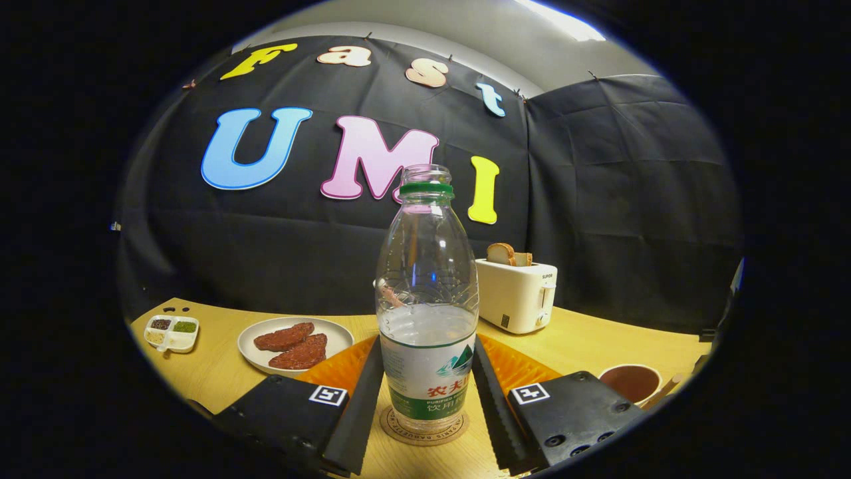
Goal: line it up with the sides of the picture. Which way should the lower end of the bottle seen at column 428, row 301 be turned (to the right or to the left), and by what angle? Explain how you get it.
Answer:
Ends: lower column 432, row 434; upper column 426, row 164
Result: turn it 1° left
